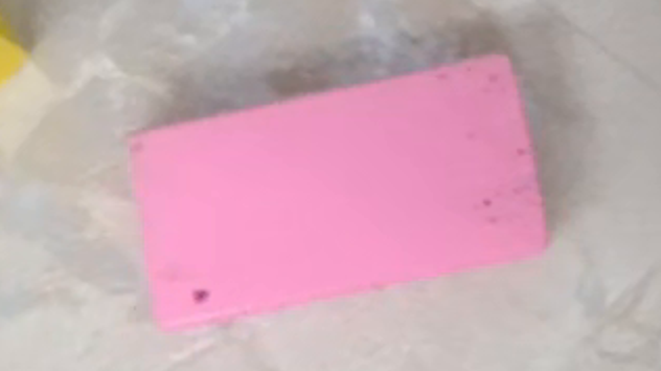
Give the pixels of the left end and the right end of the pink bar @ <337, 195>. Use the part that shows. <141, 241> and <532, 150>
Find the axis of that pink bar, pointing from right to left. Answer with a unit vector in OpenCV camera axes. (-0.98, 0.21, 0.02)
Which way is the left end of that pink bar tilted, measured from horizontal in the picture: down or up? down
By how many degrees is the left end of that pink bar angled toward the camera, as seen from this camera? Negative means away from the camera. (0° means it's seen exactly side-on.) -1
